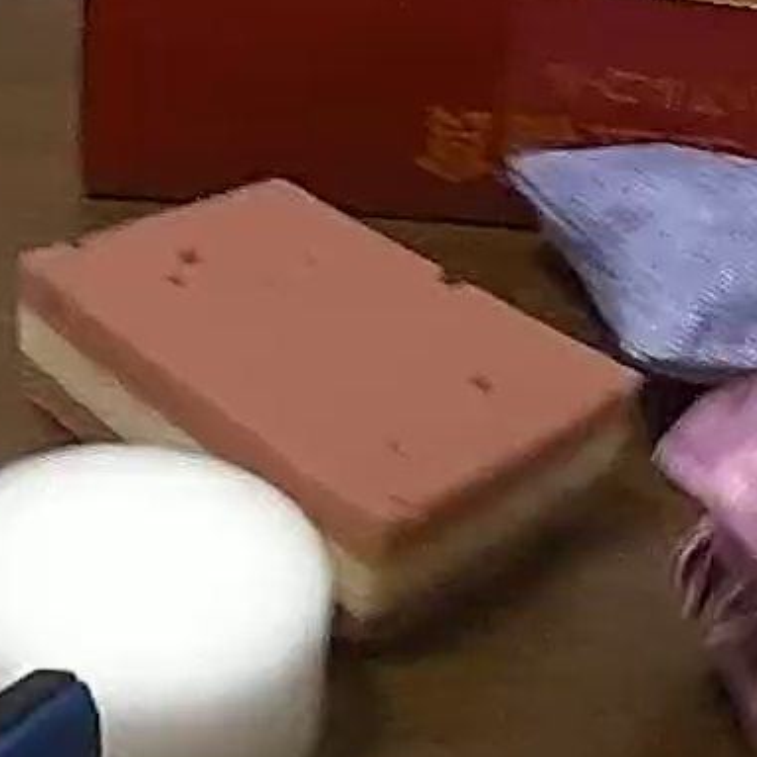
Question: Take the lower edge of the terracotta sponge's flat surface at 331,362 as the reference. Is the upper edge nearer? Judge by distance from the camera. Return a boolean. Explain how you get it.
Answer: Normal (right, down, forward): x=0.13, y=-0.83, z=-0.54
Result: False

